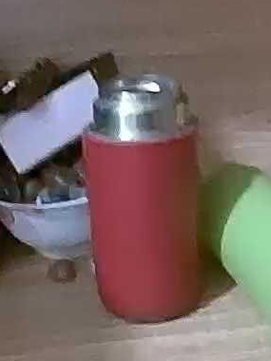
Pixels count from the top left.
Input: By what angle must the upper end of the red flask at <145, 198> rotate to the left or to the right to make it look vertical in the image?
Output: turn it right by 5 deg
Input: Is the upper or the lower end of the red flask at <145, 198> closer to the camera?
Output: upper
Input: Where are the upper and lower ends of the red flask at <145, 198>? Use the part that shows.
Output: <137, 76> and <157, 320>
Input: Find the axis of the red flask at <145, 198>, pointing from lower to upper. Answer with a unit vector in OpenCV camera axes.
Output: x=-0.09, y=-0.95, z=-0.29
